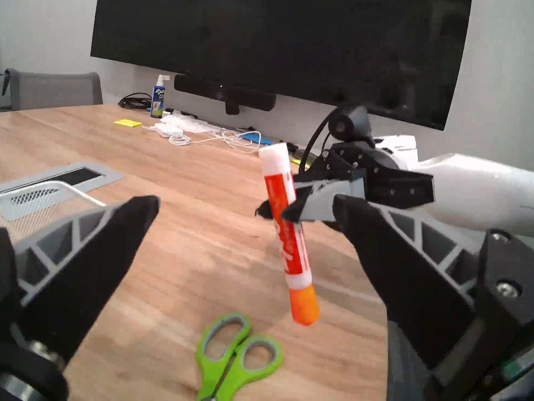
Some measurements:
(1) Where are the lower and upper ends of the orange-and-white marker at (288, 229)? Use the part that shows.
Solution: (308, 324) and (269, 145)
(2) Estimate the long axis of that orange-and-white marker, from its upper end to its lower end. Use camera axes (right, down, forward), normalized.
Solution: (0.21, 0.95, 0.23)
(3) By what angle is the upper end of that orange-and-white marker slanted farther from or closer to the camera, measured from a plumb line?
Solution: Farther by 7°.
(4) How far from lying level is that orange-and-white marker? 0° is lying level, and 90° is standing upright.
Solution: 63°.
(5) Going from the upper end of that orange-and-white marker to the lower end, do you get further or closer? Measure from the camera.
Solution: Further.
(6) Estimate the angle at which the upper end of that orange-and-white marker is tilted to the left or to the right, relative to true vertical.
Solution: Left by 26°.
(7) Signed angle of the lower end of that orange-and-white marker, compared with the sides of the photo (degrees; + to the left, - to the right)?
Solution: -12
